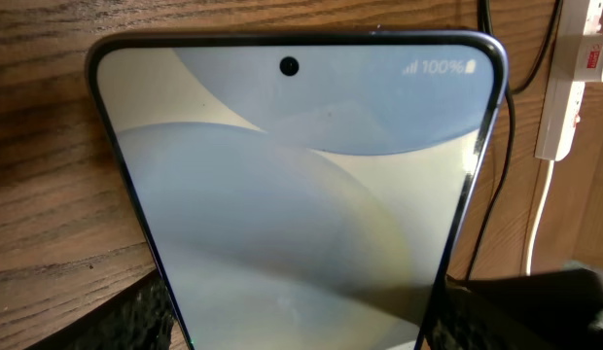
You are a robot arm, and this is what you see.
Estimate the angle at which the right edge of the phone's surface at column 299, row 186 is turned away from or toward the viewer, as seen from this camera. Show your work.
Normal (right, down, forward): x=-0.02, y=0.46, z=-0.89
Result: toward by 2°
